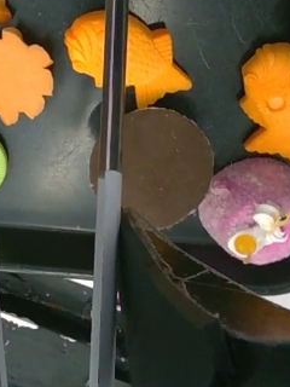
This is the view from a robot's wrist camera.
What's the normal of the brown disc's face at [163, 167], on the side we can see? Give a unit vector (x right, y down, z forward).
(-0.01, -0.02, -1.00)
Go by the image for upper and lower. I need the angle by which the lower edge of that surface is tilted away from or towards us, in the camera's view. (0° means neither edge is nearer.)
4 degrees towards us.
